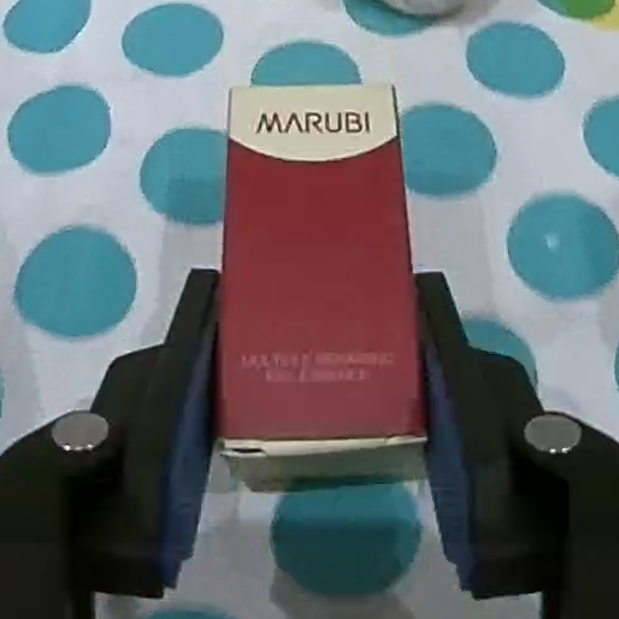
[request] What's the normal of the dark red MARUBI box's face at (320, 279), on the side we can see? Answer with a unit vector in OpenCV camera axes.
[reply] [0.02, -0.35, -0.94]
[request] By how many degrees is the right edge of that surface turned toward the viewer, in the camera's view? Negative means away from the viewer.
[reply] -2
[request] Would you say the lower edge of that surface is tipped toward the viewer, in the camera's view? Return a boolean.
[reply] True
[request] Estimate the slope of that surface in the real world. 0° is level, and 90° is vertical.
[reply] 2 degrees
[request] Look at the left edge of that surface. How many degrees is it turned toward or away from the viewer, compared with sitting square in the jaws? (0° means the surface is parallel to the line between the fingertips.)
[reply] Toward by 1 degree
